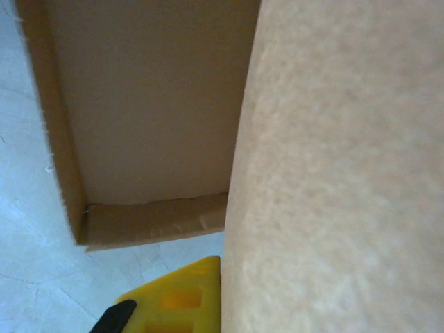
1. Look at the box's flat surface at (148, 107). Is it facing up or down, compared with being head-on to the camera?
down
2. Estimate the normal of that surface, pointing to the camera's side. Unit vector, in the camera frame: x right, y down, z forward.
[0.24, 0.54, -0.81]
